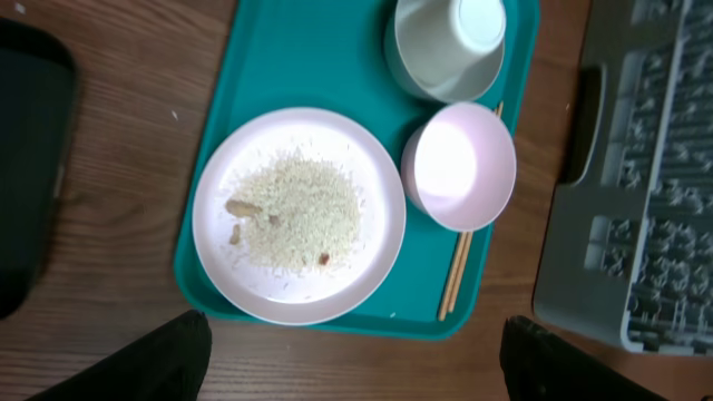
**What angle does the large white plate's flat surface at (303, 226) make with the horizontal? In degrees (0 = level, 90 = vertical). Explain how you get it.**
Normal (right, down, forward): (0.37, 0.11, -0.92)
Up: (0.38, 0.06, -0.92)
Result: 3°.

